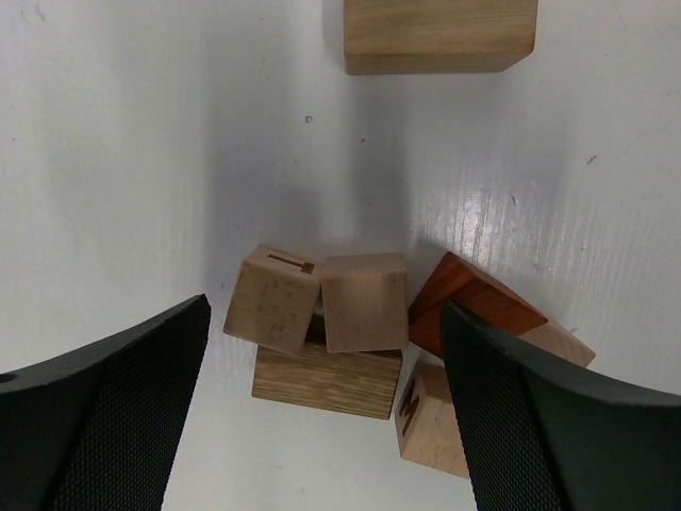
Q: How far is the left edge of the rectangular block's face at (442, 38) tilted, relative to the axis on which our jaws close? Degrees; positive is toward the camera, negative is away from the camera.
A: -1
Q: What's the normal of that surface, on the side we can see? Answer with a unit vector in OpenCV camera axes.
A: x=-0.03, y=0.28, z=-0.96
